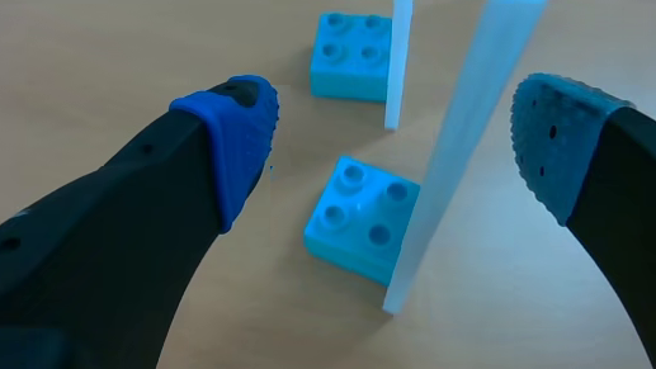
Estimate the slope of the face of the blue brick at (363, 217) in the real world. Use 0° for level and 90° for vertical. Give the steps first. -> Normal (right, down, forward): (-0.06, -0.34, -0.94)
Up: (-0.01, -0.38, -0.93)
Result: 3 deg
